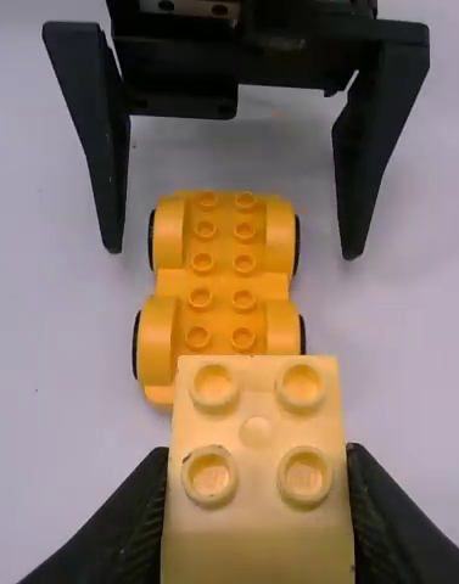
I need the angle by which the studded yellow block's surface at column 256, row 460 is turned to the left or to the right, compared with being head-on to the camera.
to the right by 3°
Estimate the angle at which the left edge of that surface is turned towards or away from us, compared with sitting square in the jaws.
towards us by 3°
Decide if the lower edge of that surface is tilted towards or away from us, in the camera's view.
towards us
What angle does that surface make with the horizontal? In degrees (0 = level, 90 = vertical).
1°
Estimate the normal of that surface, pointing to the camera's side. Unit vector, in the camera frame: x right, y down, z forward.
x=0.00, y=-0.51, z=-0.86
